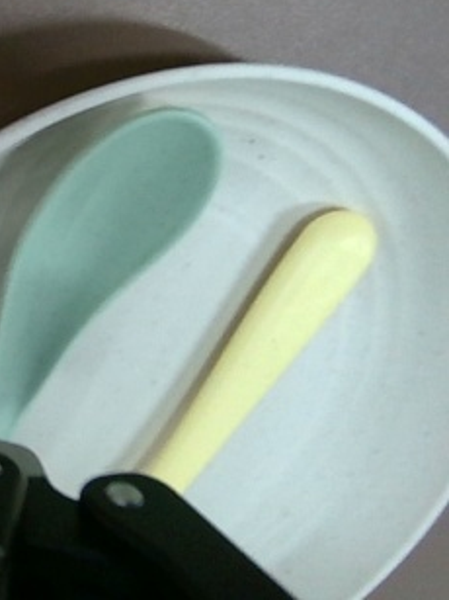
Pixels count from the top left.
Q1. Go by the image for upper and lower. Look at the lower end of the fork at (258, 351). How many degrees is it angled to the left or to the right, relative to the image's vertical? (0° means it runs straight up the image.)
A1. 37 degrees left.

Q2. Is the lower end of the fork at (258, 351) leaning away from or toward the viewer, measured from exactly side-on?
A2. Away.

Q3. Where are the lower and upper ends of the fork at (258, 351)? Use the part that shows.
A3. (158, 484) and (361, 214)

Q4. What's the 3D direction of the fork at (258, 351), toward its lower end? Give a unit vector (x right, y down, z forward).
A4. x=-0.56, y=0.82, z=0.14

